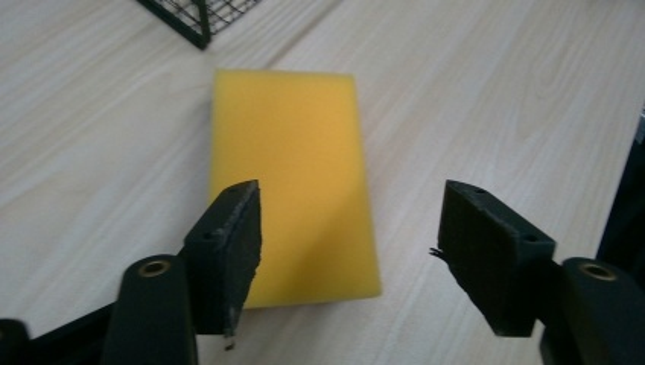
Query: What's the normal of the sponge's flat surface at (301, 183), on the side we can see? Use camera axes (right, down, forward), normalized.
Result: x=0.16, y=-0.30, z=-0.94
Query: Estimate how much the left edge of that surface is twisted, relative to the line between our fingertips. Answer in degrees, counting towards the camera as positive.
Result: 9
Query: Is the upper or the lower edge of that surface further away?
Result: the upper edge
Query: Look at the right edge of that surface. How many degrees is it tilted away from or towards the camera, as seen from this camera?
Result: 6° away from the camera
